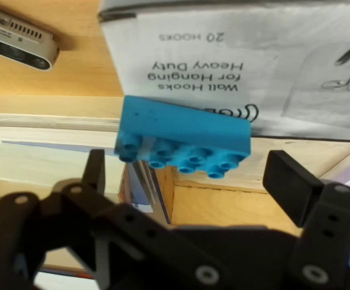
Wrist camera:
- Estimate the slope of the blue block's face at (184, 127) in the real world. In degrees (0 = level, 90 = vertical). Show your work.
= Normal (right, down, forward): x=0.24, y=-0.38, z=-0.89
Up: x=-0.10, y=0.91, z=-0.39
Result: 89°
